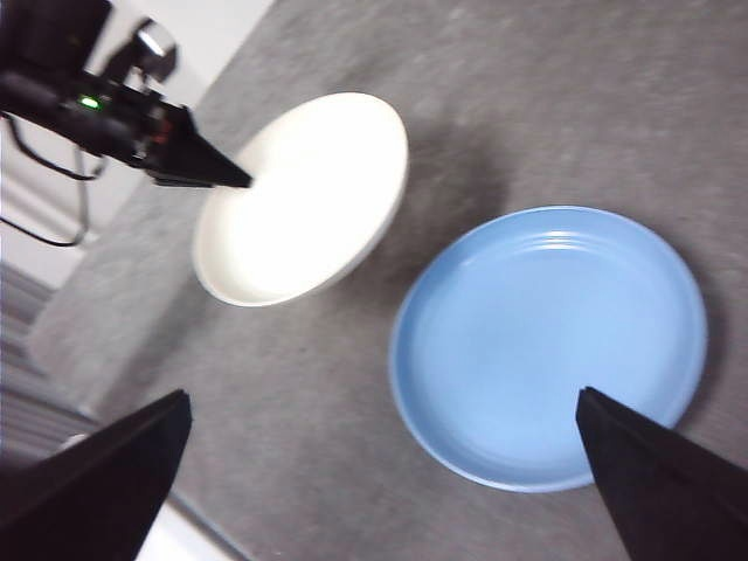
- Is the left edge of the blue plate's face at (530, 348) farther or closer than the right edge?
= farther
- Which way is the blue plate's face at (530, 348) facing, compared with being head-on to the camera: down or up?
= up
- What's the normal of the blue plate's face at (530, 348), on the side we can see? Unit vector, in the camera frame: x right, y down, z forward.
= [-0.47, -0.47, -0.75]
